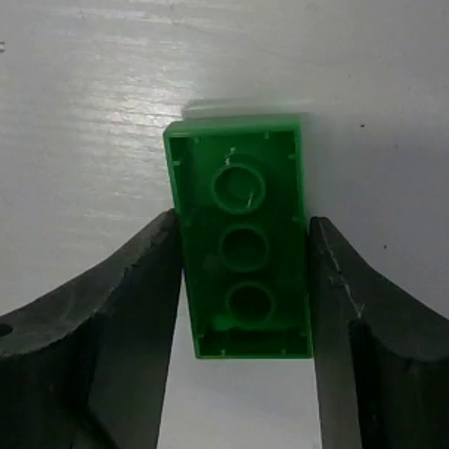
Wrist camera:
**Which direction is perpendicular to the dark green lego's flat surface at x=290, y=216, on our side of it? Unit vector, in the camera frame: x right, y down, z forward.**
[-0.12, 0.40, -0.91]

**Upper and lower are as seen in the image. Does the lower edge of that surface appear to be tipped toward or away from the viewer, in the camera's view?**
Away

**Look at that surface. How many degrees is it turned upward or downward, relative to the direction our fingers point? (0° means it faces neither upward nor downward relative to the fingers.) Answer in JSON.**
{"direction": "up", "degrees": 33}

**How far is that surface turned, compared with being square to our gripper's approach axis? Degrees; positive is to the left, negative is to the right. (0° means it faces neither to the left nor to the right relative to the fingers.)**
3

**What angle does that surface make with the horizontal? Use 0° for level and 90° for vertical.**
3°

